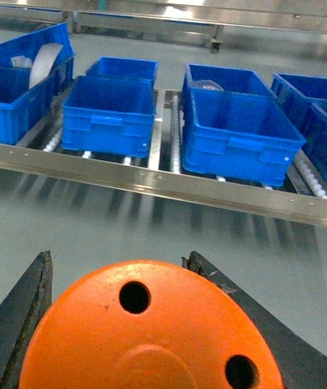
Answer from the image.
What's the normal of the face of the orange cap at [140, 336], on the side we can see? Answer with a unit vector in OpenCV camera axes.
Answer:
(0.17, -0.50, -0.85)
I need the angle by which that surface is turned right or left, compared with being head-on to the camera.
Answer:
right by 7 degrees
